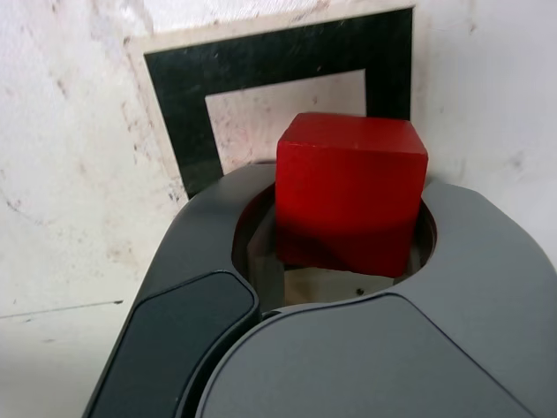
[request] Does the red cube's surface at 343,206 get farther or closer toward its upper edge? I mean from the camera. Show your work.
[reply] Normal (right, down, forward): x=-0.21, y=0.37, z=-0.91
Result: closer
